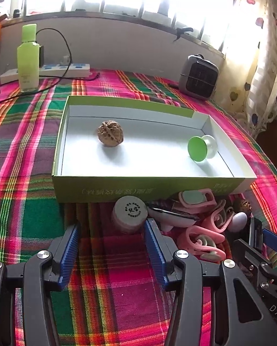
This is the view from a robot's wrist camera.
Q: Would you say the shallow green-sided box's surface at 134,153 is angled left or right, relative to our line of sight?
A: right
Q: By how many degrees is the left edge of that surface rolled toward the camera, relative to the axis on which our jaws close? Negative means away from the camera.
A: 8
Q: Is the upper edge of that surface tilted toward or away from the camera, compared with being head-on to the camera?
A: away
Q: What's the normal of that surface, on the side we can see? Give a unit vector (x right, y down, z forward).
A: [0.27, -0.64, -0.72]
